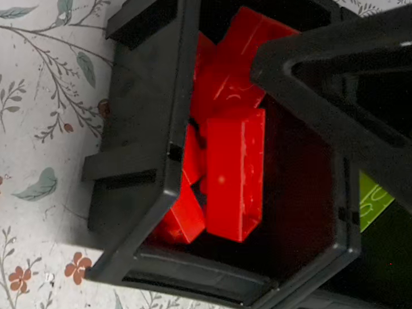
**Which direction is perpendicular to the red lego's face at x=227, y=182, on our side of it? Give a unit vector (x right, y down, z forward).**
[-0.31, 0.08, -0.95]

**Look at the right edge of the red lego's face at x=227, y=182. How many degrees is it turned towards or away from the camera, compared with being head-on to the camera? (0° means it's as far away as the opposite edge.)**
towards by 16°

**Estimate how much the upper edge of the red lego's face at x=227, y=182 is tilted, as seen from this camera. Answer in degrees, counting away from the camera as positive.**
-8

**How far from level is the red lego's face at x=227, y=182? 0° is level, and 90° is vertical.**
66°

